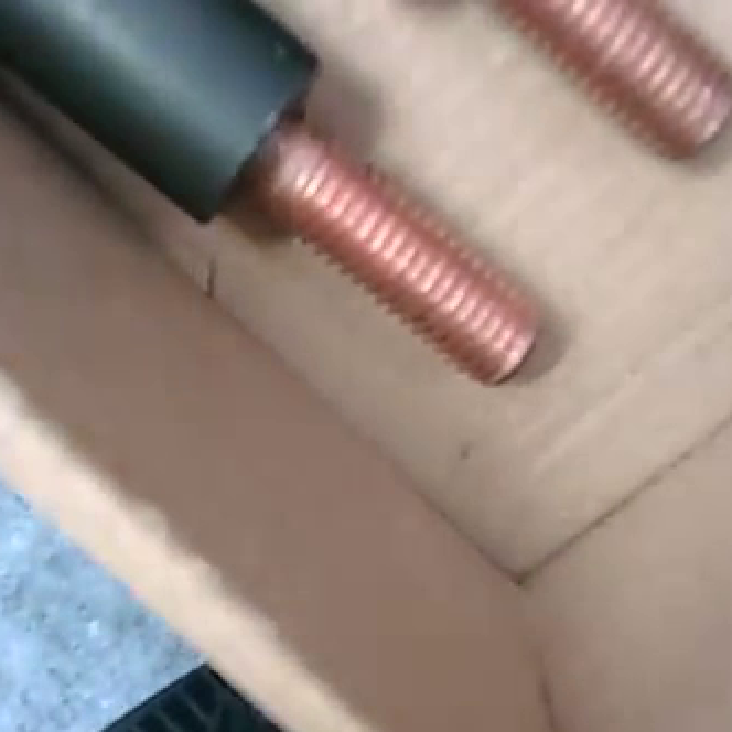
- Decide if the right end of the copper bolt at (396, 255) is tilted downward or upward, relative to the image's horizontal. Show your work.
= Ends: right (525, 359); left (263, 146)
Result: Downward
